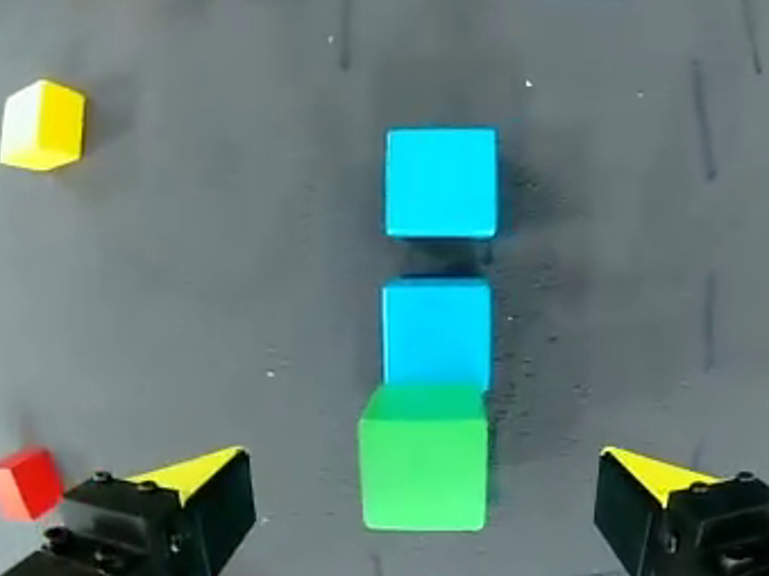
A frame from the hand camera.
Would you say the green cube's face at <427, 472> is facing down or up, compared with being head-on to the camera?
Down
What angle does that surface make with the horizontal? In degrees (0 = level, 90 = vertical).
1°
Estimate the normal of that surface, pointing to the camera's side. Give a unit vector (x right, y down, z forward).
x=-0.17, y=0.10, z=-0.98
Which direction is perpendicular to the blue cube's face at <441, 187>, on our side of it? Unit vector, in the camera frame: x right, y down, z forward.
x=-0.17, y=0.10, z=-0.98
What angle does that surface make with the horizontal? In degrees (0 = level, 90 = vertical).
1°
